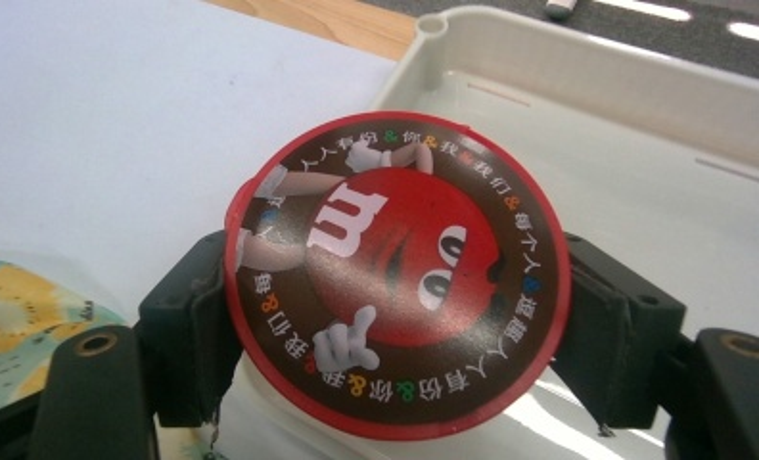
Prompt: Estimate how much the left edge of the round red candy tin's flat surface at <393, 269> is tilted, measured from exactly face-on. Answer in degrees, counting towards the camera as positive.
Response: 4

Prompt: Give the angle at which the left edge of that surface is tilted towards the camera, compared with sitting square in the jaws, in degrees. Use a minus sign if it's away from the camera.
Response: -2

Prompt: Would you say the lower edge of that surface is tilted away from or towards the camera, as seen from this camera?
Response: towards the camera

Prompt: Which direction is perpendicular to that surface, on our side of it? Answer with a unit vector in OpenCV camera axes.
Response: x=0.03, y=-0.33, z=-0.94

